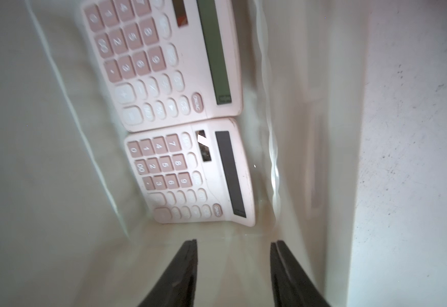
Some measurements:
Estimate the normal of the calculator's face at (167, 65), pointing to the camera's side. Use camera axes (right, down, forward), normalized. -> x=-0.25, y=0.32, z=-0.91
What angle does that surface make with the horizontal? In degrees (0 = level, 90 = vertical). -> 9 deg
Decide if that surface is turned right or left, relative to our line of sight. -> Left
